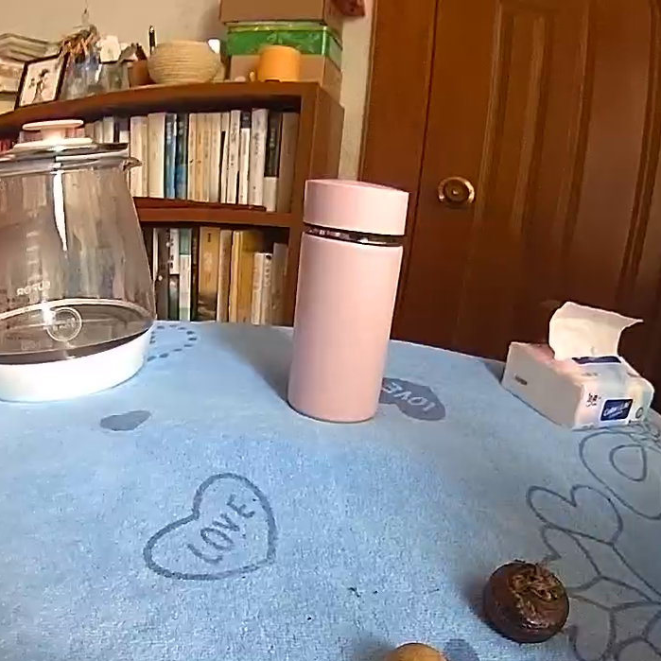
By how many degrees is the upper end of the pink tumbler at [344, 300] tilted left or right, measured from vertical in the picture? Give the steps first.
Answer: Ends: upper [360, 181]; lower [327, 422]
Result: right by 8°
